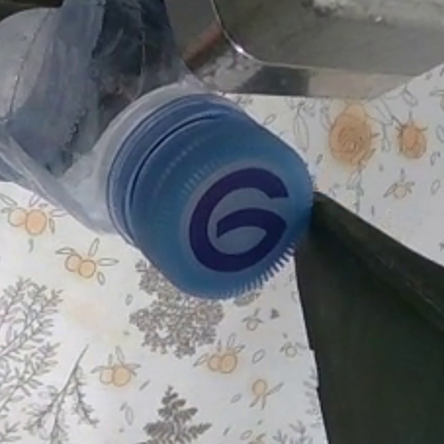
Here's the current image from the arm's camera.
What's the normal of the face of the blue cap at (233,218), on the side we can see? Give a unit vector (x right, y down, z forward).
x=0.49, y=0.46, z=-0.74
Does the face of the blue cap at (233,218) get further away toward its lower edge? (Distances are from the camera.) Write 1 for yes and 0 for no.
1
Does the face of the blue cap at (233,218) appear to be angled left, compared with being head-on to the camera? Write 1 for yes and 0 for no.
0
